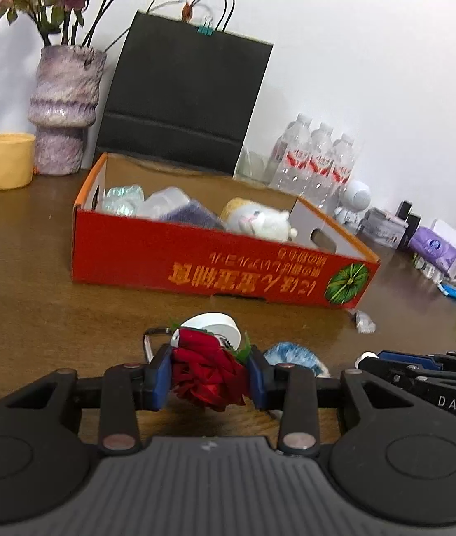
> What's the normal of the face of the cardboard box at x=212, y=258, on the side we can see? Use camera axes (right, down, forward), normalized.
(0.24, 0.57, -0.78)
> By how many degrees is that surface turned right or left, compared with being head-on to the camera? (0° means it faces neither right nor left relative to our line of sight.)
right by 14°
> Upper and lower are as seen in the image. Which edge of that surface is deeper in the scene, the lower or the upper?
lower
